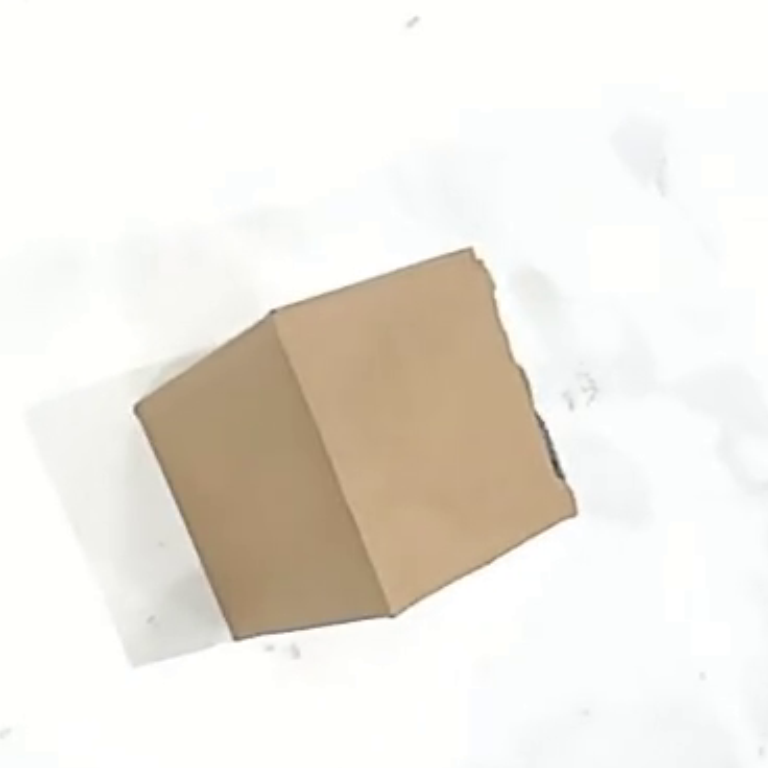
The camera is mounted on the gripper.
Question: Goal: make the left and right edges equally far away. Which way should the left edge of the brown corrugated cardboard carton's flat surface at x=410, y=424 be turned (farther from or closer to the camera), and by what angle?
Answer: Turn it 37 deg farther from the camera.

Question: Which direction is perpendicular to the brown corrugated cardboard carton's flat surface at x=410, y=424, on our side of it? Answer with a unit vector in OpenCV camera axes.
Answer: (0.57, -0.21, -0.79)

